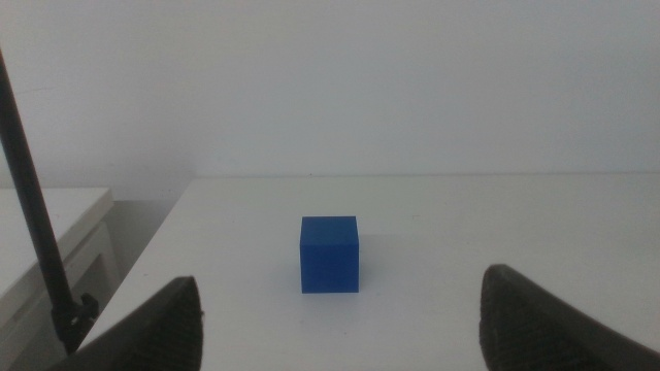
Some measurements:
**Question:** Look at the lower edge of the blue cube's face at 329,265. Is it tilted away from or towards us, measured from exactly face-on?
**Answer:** Away

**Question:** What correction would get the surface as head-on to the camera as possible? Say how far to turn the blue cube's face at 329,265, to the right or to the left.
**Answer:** 0 degrees

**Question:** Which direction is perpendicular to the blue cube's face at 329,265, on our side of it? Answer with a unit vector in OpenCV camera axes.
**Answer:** [0.00, 0.47, -0.88]

